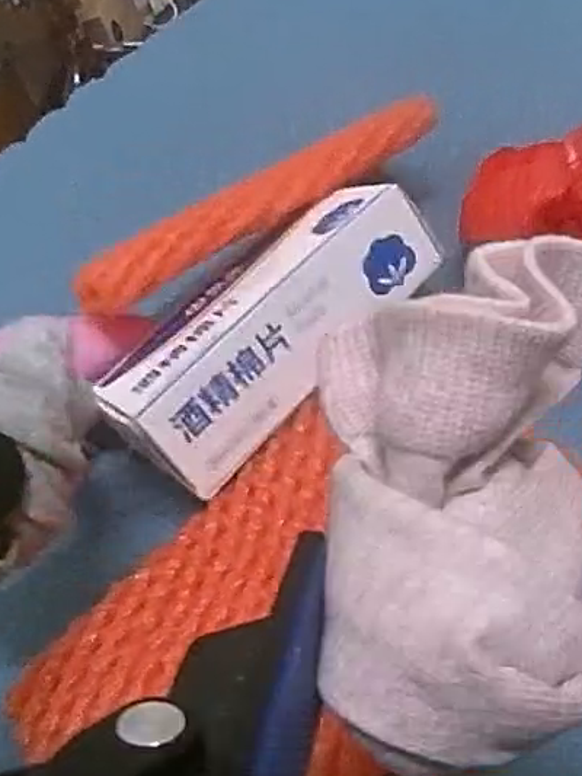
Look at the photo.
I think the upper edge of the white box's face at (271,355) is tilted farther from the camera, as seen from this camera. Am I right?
No
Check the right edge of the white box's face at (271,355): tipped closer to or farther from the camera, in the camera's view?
Farther
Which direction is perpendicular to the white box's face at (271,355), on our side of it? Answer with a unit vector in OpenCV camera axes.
x=0.41, y=0.16, z=-0.90
